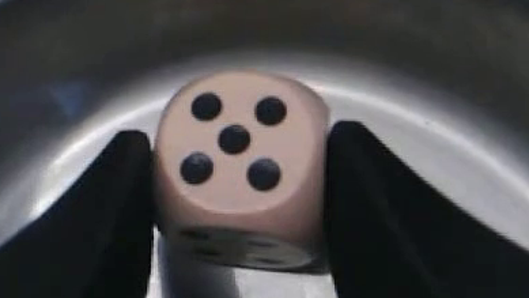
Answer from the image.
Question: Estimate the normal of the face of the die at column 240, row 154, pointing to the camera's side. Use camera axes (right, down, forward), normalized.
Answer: (-0.05, -0.36, -0.93)

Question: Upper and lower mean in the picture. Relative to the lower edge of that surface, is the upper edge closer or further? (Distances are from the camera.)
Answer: further

